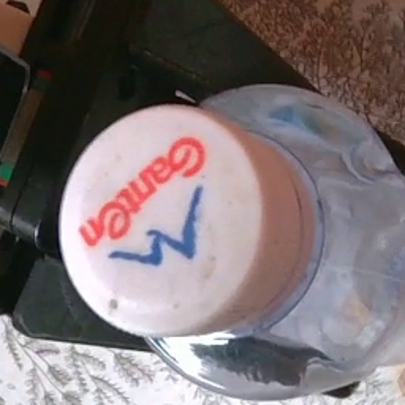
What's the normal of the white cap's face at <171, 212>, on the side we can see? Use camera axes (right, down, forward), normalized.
x=-0.36, y=-0.15, z=-0.92
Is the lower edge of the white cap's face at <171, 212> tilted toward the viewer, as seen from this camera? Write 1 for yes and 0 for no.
1
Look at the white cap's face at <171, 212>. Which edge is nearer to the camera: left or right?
Right.
